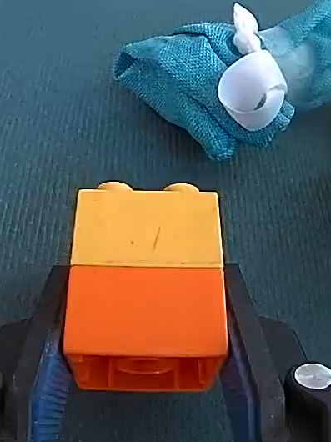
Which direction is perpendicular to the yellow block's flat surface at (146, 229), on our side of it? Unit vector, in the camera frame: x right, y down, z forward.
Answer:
[0.04, -0.52, -0.86]
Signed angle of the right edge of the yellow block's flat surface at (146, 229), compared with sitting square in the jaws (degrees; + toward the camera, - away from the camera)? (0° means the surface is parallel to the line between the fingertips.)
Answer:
0
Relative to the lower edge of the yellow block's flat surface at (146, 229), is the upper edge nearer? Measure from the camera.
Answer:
nope
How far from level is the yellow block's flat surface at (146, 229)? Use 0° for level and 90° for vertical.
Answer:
8 deg
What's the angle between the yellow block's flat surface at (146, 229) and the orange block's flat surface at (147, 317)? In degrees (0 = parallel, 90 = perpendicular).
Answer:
0 deg
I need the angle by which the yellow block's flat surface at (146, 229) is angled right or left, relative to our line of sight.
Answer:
1 deg right
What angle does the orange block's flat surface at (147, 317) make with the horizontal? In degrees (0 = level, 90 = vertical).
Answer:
8 deg
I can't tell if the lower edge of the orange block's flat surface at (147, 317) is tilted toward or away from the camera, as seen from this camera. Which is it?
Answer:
toward
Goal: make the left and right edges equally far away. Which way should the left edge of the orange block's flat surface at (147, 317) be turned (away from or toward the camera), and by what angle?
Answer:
0 deg
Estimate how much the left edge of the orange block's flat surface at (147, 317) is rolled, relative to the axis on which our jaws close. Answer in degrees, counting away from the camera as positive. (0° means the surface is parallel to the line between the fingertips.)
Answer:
0
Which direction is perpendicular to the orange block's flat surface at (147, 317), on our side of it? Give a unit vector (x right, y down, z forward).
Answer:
[0.04, -0.51, -0.86]
